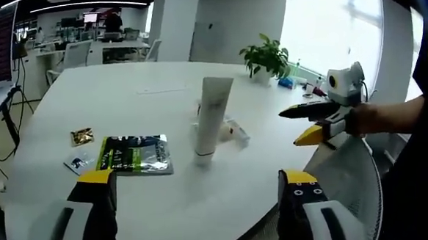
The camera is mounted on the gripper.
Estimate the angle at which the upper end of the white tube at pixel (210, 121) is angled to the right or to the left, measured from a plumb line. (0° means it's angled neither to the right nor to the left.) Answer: 2 degrees to the left
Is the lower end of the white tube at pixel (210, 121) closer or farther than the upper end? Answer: Farther
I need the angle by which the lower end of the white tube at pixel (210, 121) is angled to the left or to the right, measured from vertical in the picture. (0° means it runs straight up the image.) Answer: 10 degrees to the left
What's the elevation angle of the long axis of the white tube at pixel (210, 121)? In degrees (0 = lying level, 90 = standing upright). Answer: 88 degrees
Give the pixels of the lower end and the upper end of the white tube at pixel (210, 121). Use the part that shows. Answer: (202, 166) and (218, 75)
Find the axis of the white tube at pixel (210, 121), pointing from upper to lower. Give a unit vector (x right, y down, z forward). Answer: (-0.16, 0.86, 0.49)
